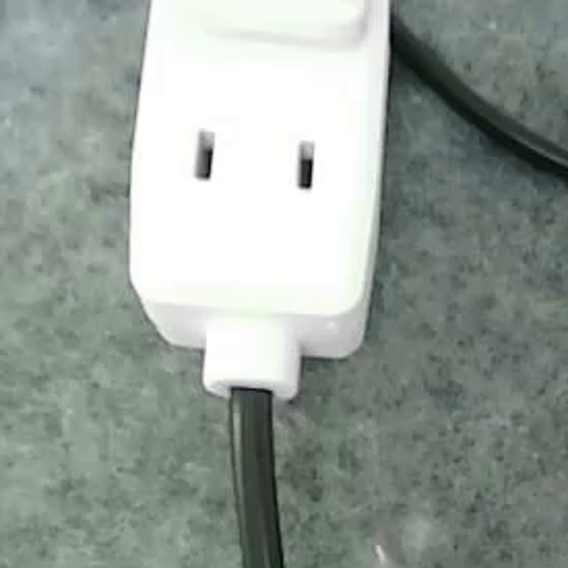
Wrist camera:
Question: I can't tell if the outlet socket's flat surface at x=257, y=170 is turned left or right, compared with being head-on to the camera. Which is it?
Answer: left

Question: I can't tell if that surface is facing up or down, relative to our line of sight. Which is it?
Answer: up

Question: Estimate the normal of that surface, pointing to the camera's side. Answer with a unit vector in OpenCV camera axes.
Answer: [-0.14, -0.28, -0.95]

